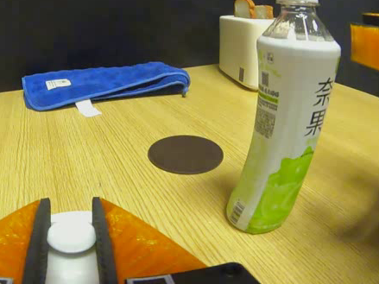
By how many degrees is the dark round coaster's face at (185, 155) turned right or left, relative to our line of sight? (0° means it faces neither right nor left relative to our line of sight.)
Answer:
right by 6 degrees
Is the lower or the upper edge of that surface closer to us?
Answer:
lower
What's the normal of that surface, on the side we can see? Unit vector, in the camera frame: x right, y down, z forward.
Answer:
(0.06, -0.86, -0.52)
